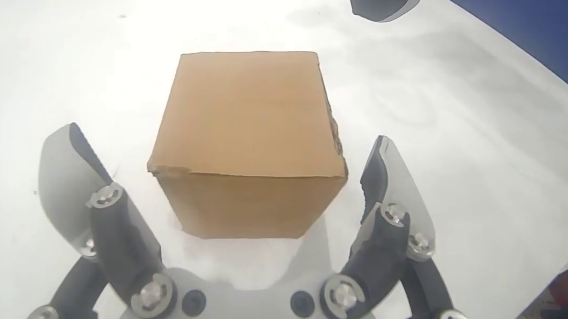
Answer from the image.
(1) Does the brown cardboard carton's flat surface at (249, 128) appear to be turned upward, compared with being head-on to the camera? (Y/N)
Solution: Y
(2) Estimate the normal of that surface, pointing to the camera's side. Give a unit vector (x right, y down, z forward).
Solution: [0.12, -0.48, -0.87]
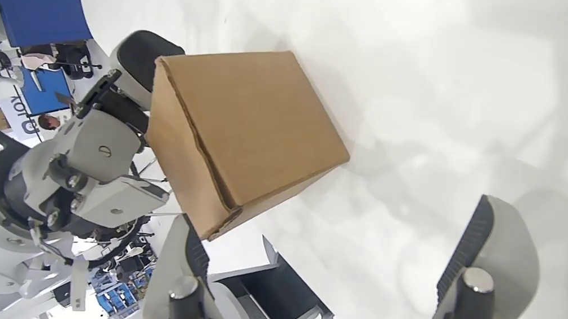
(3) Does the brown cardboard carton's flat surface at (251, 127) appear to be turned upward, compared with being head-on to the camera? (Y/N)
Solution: Y
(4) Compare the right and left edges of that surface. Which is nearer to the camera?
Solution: Left.
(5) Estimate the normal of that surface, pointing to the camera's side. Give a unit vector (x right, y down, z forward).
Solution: [0.49, -0.37, -0.79]
